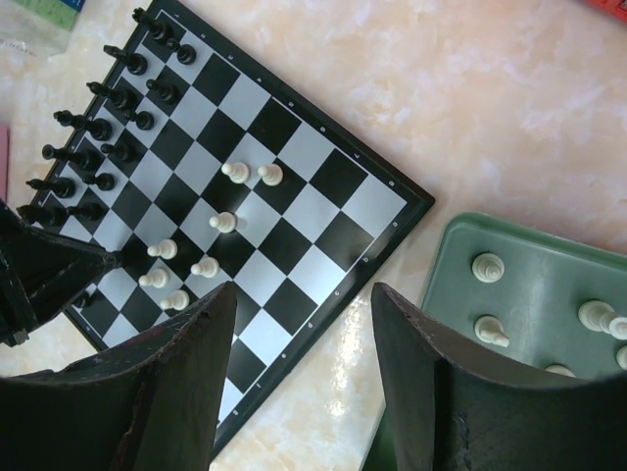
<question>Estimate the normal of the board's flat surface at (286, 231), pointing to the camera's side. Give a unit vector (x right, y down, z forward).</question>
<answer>[-0.28, 0.01, -0.96]</answer>
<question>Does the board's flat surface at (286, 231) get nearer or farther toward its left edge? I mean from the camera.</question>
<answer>farther</answer>
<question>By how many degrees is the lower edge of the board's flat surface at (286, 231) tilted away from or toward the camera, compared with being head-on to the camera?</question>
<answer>0°</answer>
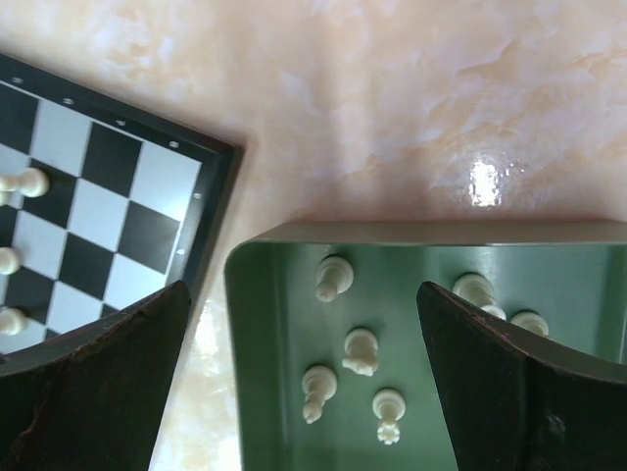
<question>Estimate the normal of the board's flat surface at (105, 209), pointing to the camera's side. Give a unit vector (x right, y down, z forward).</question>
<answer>[-0.17, 0.17, -0.97]</answer>
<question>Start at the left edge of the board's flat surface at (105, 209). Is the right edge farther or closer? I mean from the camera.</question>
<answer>closer</answer>
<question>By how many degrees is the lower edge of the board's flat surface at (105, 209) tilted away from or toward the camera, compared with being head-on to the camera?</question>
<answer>9° away</answer>
